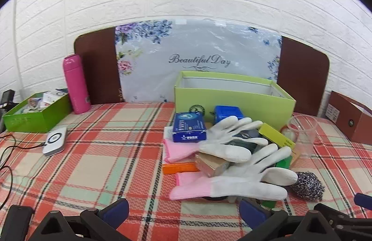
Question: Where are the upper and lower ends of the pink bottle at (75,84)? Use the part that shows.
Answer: (69,55) and (84,112)

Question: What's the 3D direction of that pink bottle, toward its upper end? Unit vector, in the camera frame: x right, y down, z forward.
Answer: (0.00, -0.86, -0.50)

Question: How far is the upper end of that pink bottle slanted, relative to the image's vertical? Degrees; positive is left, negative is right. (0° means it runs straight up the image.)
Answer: 14

